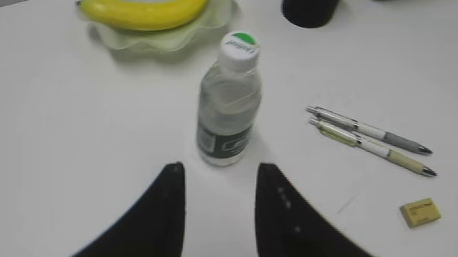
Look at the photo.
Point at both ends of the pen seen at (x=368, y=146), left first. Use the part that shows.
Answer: (x=309, y=121) and (x=436, y=174)
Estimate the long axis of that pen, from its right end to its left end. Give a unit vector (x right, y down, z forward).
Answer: (-0.89, -0.41, 0.20)
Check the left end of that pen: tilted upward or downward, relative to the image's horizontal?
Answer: Up.
